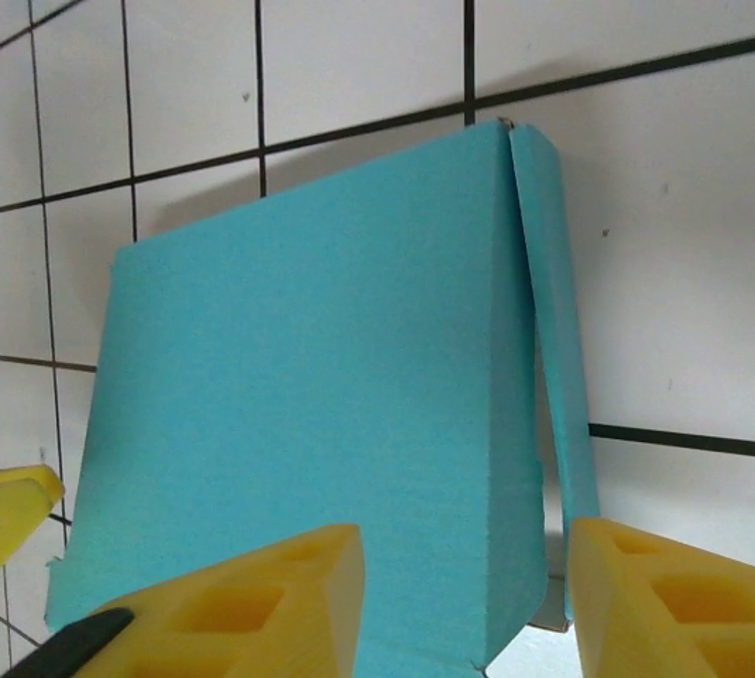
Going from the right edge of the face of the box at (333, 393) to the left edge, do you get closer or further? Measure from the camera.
further
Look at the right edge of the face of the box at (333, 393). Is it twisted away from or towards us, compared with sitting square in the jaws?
towards us
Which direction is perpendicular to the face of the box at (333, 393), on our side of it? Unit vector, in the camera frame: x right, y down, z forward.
(-0.63, -0.17, -0.76)
